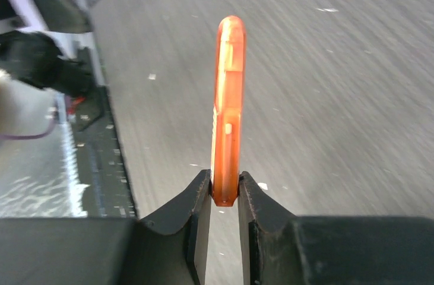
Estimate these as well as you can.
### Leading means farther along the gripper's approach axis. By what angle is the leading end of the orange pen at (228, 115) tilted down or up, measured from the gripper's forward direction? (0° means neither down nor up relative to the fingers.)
up by 53 degrees

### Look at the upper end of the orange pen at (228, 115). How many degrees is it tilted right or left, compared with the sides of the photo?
right by 2 degrees

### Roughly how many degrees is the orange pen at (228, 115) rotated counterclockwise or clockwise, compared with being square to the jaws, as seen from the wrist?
clockwise by 3 degrees

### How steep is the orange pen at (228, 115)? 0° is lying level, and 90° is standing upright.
25 degrees

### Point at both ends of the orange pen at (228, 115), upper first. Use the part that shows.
(232, 16) and (225, 206)

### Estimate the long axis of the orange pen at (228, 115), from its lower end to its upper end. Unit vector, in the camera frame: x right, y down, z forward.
x=0.03, y=-0.98, z=-0.21

